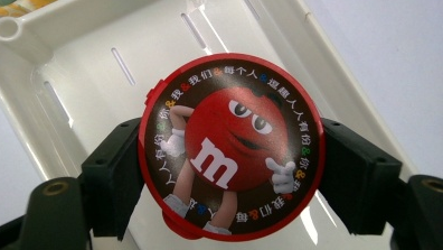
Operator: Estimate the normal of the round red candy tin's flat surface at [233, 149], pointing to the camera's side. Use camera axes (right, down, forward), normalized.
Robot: x=0.07, y=-0.08, z=-0.99
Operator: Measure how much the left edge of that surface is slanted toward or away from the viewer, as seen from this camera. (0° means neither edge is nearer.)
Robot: Toward the viewer by 7°.
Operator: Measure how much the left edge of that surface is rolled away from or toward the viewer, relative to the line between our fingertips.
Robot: 0°.
